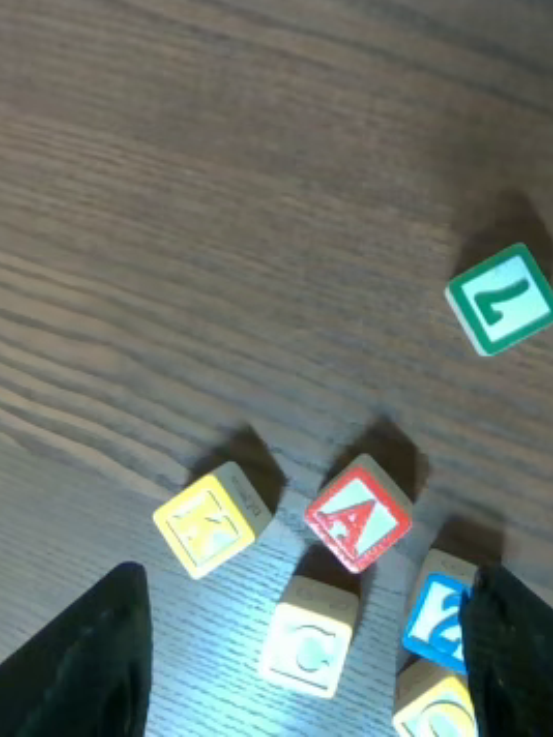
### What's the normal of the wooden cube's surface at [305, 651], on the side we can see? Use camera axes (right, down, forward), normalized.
x=-0.21, y=0.03, z=-0.98

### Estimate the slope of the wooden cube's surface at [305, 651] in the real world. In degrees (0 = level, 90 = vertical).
0 degrees

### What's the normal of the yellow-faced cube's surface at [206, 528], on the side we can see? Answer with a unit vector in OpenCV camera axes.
x=-0.20, y=0.03, z=-0.98

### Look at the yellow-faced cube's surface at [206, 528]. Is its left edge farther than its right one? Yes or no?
yes

